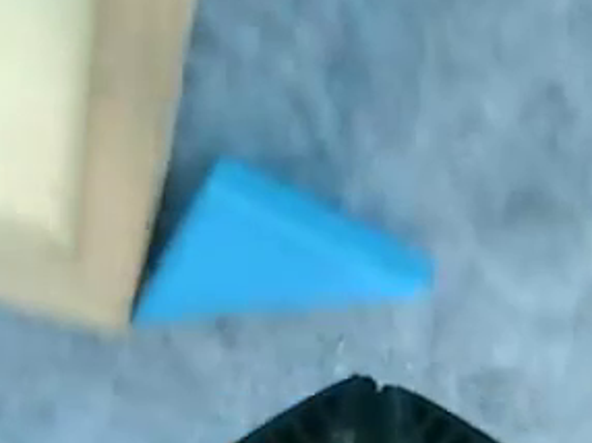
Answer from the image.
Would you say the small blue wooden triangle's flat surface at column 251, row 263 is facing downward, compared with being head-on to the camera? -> yes
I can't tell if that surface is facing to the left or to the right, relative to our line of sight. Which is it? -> to the left
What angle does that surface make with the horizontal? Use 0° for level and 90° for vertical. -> 2 degrees
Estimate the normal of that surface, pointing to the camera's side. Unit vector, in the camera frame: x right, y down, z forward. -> (-0.23, 0.68, -0.69)
